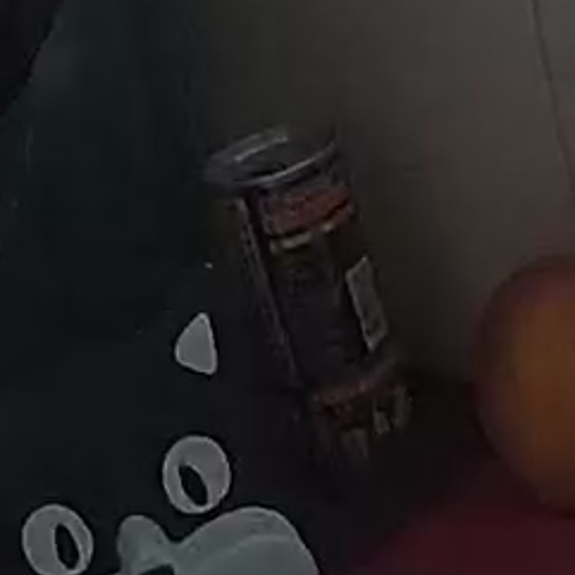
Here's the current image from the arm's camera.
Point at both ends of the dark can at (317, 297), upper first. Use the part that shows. (260, 130) and (381, 463)
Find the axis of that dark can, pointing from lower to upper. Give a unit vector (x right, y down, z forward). [-0.35, -0.88, -0.32]
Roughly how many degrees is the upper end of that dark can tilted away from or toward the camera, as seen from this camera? 20 deg toward
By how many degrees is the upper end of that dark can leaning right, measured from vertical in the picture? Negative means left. -20
